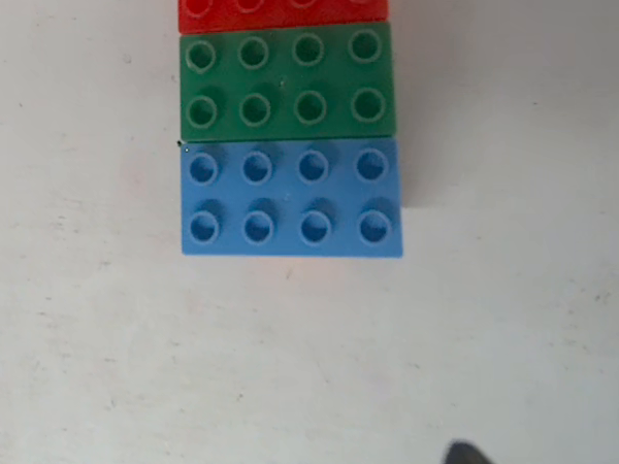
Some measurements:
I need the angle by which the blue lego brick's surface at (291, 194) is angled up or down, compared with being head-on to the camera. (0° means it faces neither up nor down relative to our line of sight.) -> Down by 1 degree
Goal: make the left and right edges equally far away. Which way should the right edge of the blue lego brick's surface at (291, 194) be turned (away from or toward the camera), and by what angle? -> Turn it away from the camera by 4 degrees
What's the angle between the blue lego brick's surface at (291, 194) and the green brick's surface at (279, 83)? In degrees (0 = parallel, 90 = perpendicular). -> 4 degrees
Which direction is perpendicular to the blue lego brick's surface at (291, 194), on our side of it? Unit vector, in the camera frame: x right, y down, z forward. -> [-0.04, 0.06, -1.00]
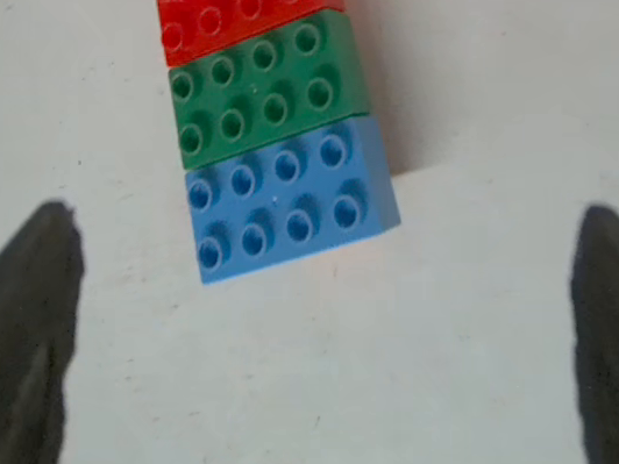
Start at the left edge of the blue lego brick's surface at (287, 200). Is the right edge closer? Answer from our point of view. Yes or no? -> Yes
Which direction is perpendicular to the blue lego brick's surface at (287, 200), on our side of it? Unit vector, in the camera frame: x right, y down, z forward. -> [-0.40, 0.14, -0.90]
